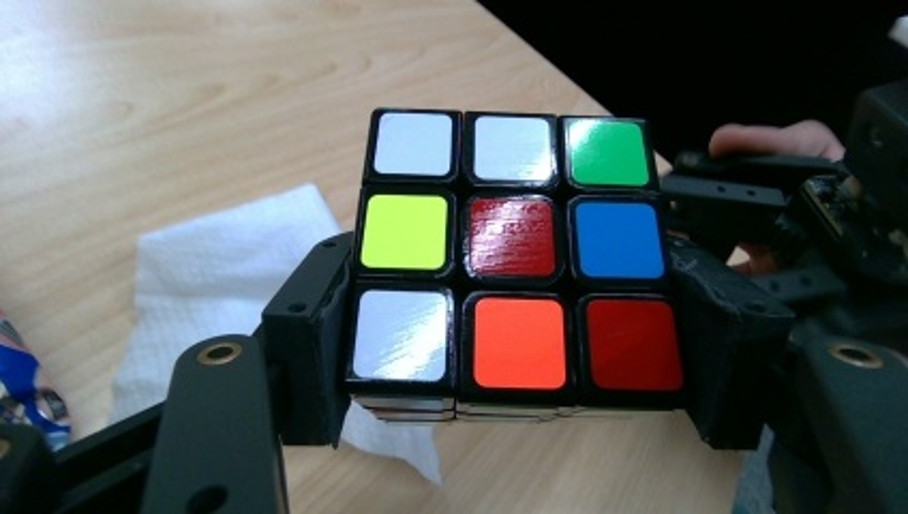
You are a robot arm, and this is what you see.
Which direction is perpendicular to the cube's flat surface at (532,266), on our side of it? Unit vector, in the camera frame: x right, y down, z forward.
x=-0.02, y=-0.38, z=-0.92
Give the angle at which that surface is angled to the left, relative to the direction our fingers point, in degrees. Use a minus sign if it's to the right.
1
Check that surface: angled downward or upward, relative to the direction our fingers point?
upward
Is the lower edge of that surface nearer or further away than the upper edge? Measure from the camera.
nearer
